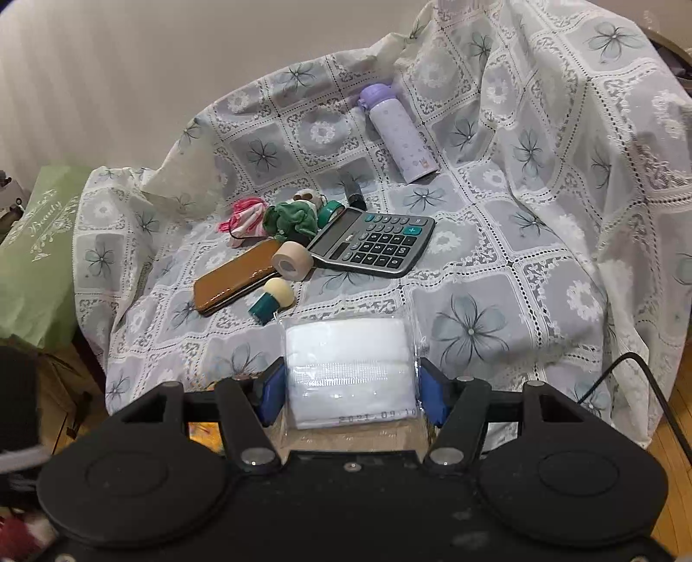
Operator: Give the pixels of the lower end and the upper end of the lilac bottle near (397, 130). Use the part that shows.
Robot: (421, 177) and (371, 84)
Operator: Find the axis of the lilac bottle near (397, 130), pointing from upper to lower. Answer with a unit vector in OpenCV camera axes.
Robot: x=0.43, y=0.90, z=0.10
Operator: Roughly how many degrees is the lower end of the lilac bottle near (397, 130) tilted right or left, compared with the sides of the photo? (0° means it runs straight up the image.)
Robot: 28 degrees right
